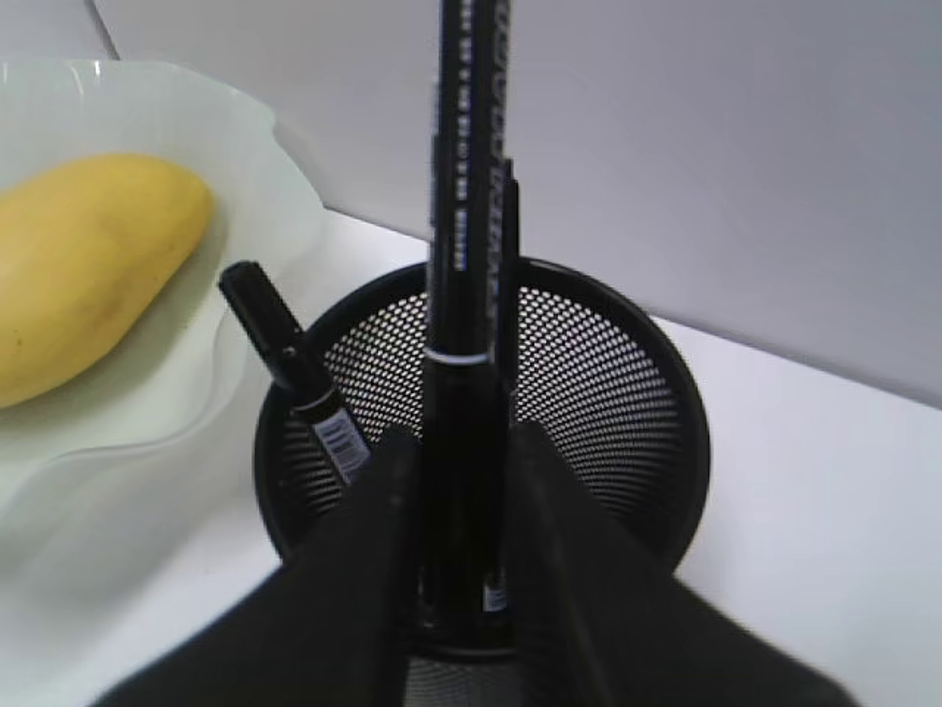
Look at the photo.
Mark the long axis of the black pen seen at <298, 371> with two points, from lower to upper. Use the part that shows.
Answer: <362, 475> and <231, 265>
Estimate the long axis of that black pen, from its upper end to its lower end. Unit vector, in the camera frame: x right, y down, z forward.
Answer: x=0.34, y=0.76, z=0.55
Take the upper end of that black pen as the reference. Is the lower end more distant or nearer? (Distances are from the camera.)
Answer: More distant
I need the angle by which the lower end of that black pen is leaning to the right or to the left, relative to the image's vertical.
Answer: To the right by 32°
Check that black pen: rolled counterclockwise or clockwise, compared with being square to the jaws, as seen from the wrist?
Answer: Counterclockwise
